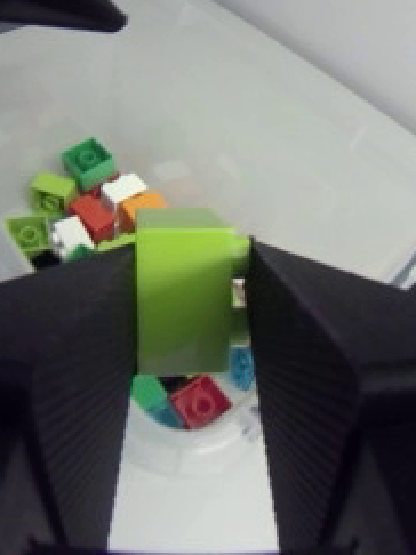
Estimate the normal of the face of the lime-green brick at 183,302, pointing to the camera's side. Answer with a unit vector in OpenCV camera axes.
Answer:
(0.07, 0.30, -0.95)
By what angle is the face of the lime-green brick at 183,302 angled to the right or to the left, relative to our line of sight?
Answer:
1 degree right
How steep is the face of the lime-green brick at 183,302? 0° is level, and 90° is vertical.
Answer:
50 degrees
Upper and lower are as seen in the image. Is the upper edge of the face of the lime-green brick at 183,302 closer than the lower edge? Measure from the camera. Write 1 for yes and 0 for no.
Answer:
1
